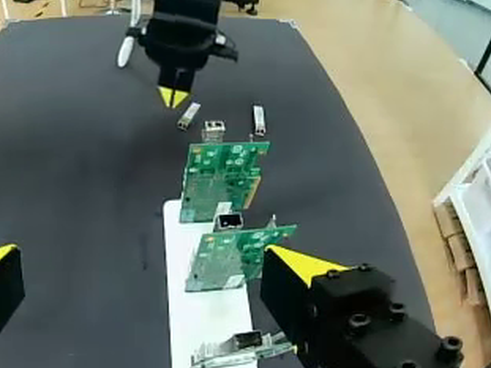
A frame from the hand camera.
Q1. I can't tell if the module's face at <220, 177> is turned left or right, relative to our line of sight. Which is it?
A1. right

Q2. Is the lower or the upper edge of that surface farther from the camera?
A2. the lower edge

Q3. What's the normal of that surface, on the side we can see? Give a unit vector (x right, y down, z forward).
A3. [0.21, 0.82, -0.53]

